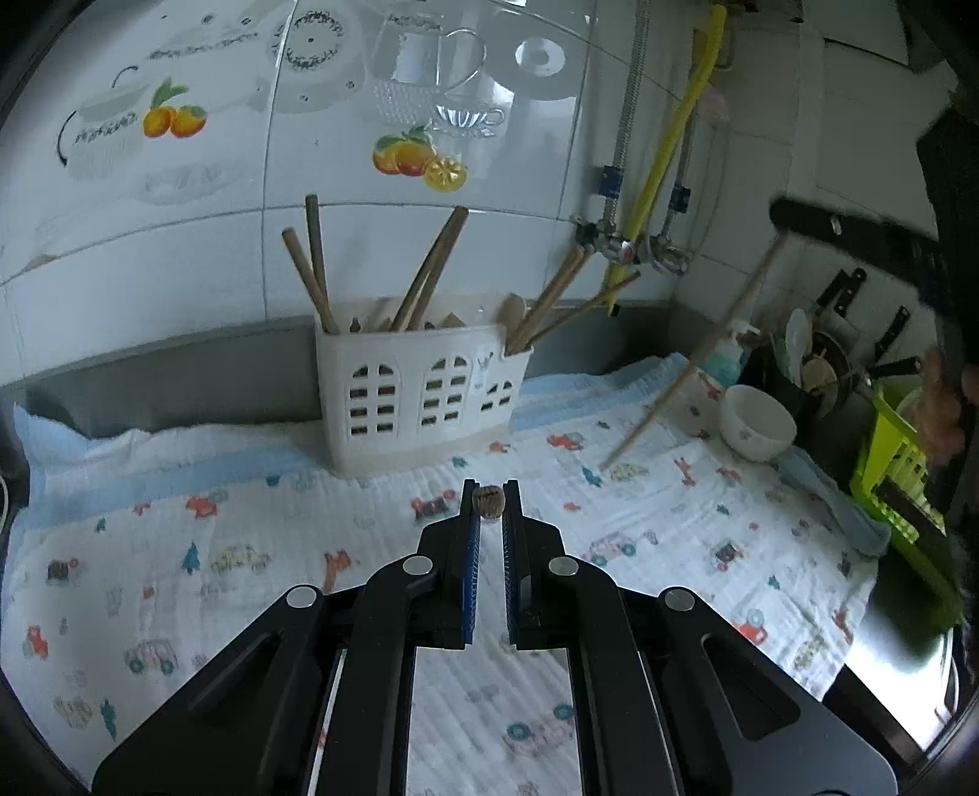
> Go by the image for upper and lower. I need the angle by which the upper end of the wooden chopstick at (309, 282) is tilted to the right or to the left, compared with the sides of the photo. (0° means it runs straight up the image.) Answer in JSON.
{"direction": "left", "degrees": 25}
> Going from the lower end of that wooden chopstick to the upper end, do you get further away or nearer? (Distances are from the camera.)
Nearer
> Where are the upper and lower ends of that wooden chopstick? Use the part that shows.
(286, 228) and (335, 335)
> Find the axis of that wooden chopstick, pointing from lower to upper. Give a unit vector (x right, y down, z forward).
x=0.04, y=-0.43, z=-0.90
